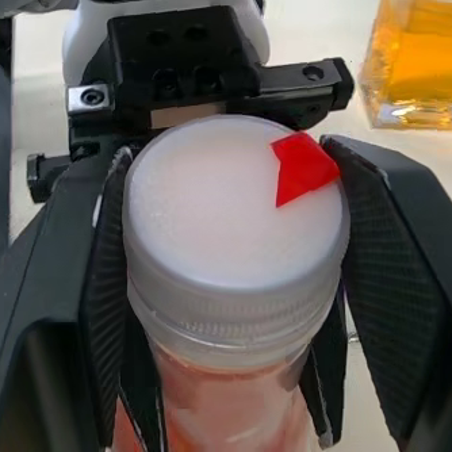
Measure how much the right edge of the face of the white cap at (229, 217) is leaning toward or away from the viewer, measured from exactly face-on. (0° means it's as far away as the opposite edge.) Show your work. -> Normal (right, down, forward): [0.04, -0.54, -0.84]
Result: Away by 3°
